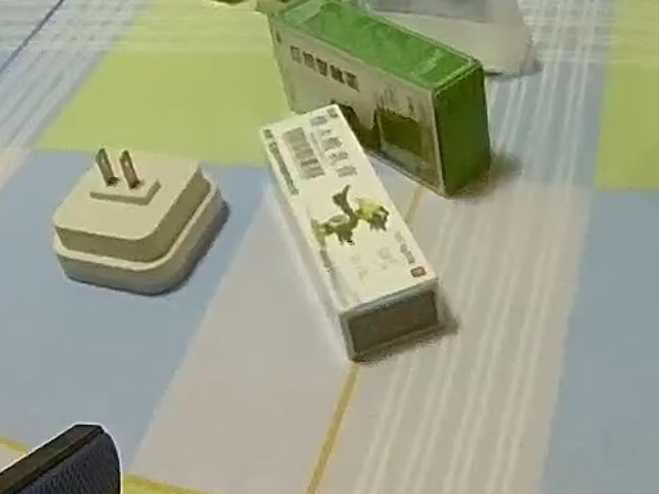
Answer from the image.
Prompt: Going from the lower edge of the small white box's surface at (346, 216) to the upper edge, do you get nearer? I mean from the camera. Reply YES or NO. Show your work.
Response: Normal (right, down, forward): x=-0.19, y=-0.71, z=-0.68
Result: NO

